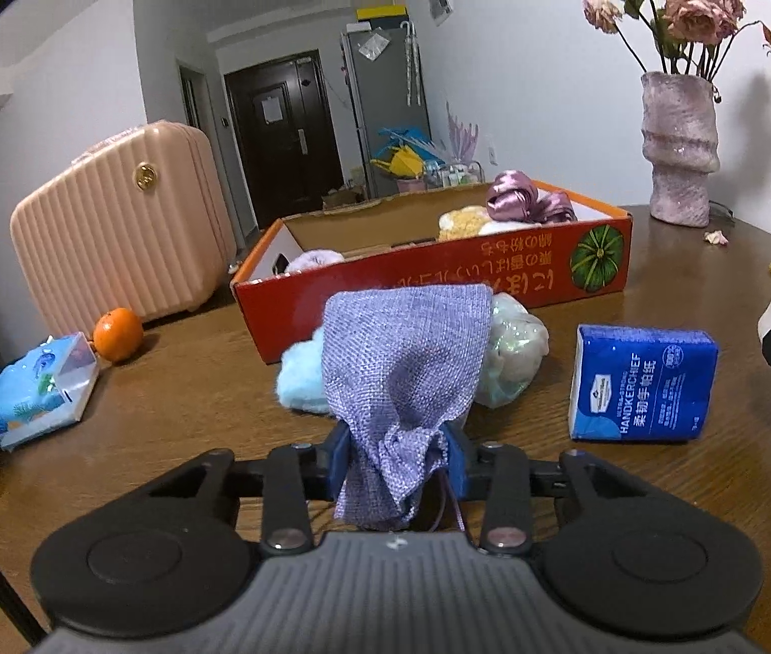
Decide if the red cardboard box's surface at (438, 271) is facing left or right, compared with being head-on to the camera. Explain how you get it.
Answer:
Normal (right, down, forward): (0.11, 0.51, -0.85)
Result: right
